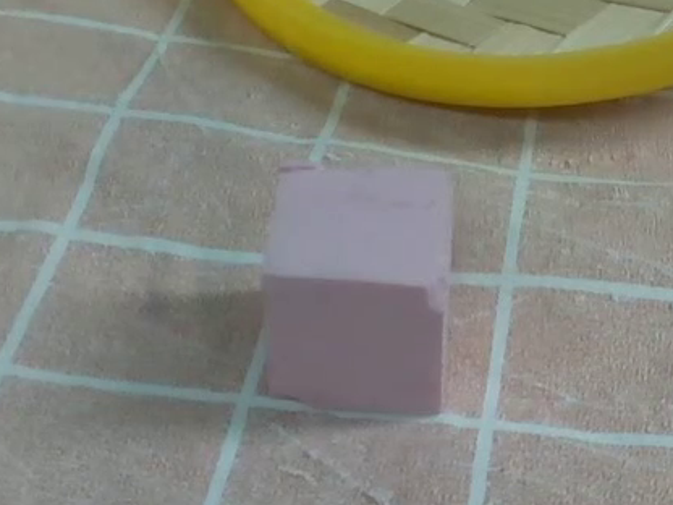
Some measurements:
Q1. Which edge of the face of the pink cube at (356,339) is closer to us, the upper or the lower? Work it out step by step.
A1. Normal (right, down, forward): (-0.14, 0.67, -0.73)
Result: the upper edge

